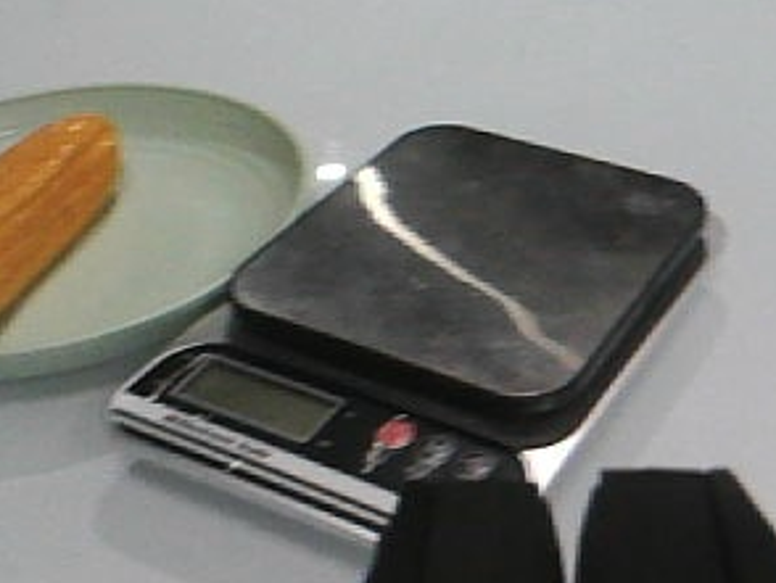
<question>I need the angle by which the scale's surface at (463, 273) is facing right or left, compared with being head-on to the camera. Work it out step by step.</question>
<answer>Normal (right, down, forward): (-0.09, -0.80, -0.60)
Result: left by 6°</answer>
